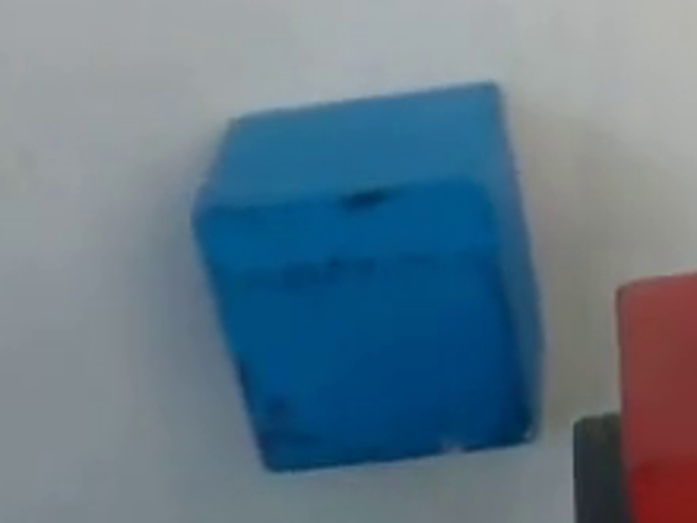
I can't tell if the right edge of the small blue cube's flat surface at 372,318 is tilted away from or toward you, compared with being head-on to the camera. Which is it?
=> toward
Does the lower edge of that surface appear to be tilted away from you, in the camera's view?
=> yes
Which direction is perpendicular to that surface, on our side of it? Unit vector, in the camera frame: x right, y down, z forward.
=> x=-0.14, y=0.36, z=-0.92
